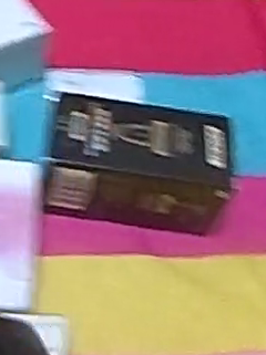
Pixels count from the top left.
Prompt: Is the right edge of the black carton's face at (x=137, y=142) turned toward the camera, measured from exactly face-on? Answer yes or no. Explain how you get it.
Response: Normal (right, down, forward): x=0.21, y=-0.50, z=-0.84
Result: no

